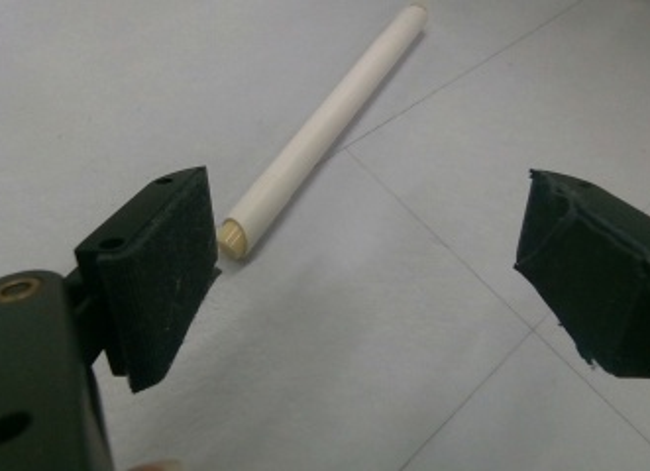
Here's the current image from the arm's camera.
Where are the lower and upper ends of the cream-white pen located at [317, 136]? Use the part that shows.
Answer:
[220, 255] and [424, 5]
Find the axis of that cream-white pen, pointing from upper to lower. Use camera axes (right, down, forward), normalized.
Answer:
(-0.51, 0.75, -0.42)
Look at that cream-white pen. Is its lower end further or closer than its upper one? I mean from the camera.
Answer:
closer
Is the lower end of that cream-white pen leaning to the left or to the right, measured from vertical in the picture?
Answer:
left
